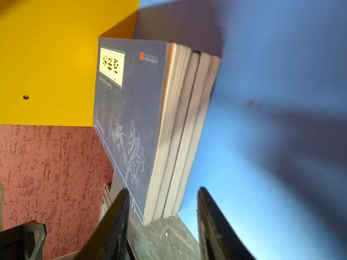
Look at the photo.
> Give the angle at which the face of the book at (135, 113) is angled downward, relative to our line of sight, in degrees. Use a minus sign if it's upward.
4
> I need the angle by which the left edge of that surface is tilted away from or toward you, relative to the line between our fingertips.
58 deg away
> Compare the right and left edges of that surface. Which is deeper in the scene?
left
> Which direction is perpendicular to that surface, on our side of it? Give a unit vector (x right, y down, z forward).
[-0.80, 0.09, -0.60]
